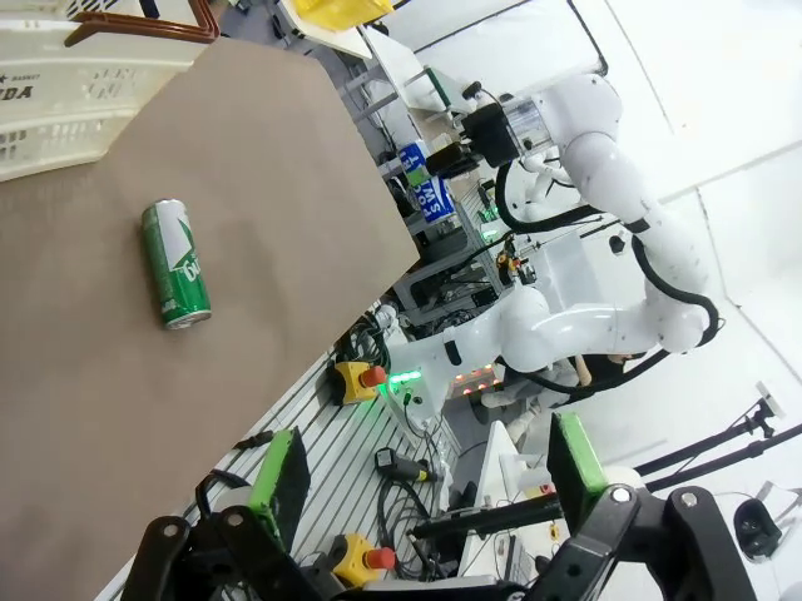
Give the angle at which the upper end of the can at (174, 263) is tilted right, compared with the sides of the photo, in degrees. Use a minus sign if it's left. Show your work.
Ends: upper (162, 199); lower (189, 325)
Result: -12
